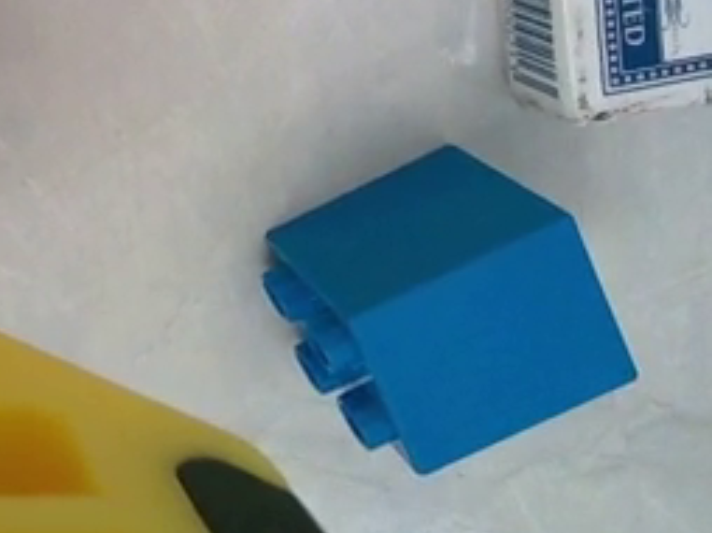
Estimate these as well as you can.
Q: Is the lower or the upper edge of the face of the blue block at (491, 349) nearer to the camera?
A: The upper edge.
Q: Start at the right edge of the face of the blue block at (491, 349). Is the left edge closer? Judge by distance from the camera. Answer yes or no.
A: Yes.
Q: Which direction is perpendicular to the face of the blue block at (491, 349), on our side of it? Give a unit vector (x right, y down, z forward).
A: [0.43, 0.40, -0.81]
